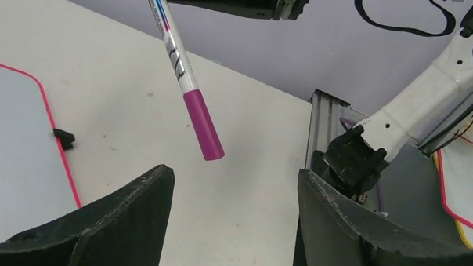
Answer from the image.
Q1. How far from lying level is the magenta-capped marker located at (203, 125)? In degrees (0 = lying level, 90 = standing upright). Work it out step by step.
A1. Ends: lower (215, 160); upper (191, 91)
Axis, upper to lower (right, down, forward): (0.34, 0.94, -0.09)
Up: (0.31, -0.66, -0.68)
Result: 27 deg

